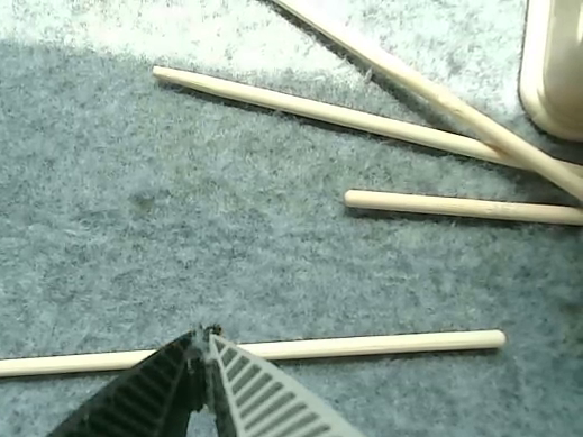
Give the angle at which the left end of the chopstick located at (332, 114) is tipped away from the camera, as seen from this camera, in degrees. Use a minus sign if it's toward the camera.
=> 1
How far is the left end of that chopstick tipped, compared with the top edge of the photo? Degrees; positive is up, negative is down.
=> 14
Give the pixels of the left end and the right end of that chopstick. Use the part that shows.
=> (152, 70) and (530, 162)
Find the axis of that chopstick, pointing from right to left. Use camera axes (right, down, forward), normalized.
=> (-0.96, -0.27, 0.03)
